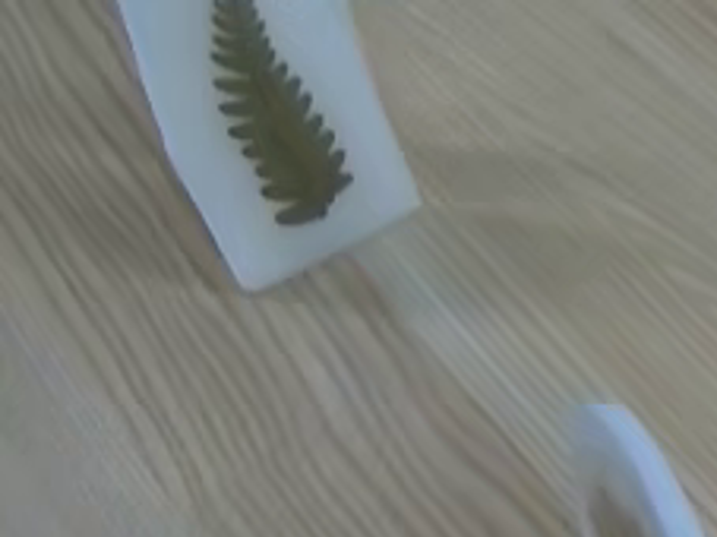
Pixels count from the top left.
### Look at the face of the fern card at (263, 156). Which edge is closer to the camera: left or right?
Left

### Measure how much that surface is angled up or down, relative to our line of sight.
8 degrees down

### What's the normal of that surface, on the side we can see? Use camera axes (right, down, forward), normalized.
x=0.54, y=0.18, z=-0.82

